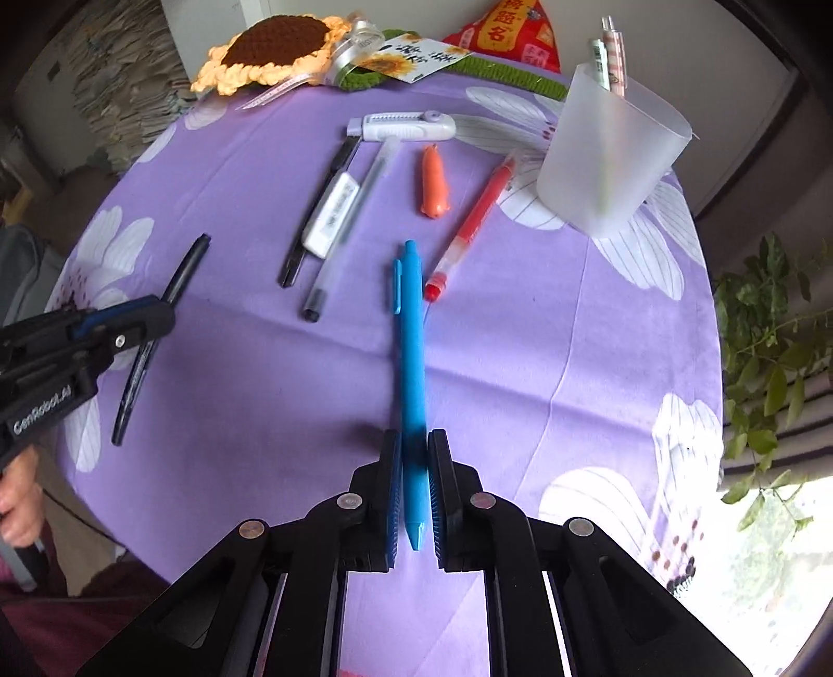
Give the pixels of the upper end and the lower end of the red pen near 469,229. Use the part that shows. 513,159 and 424,301
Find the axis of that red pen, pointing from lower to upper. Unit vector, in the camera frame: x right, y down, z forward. (0.48, -0.82, 0.32)
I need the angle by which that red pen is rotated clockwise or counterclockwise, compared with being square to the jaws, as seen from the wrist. Clockwise by 33°
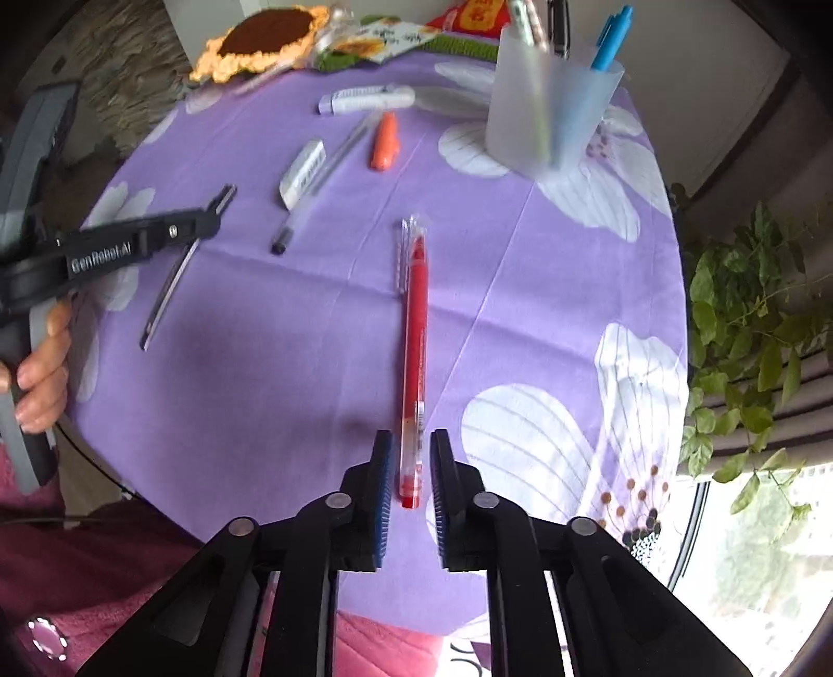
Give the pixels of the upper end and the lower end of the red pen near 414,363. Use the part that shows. 418,217 and 410,509
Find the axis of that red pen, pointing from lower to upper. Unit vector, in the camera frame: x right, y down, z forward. (0.03, -0.95, 0.30)
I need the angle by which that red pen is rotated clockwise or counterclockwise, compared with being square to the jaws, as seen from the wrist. Clockwise by 2°
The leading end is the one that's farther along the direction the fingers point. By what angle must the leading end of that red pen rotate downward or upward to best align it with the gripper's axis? Turn it downward by 61°
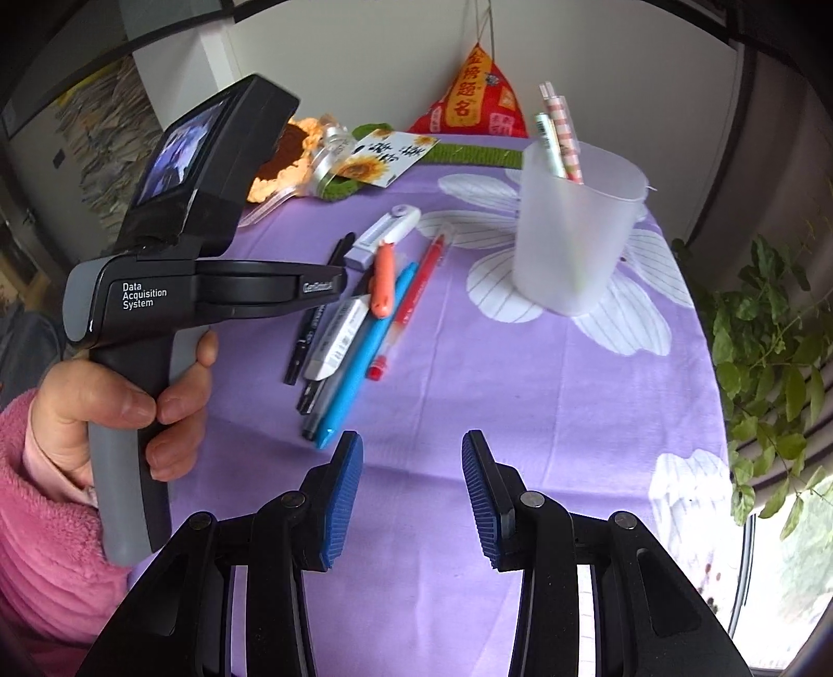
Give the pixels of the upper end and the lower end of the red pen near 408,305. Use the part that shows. 444,231 and 372,380
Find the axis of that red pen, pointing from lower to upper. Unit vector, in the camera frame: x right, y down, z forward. (0.35, -0.81, 0.48)
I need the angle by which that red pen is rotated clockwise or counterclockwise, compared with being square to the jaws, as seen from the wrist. Clockwise by 27°
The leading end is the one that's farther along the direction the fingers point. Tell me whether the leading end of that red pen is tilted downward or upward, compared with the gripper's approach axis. Upward
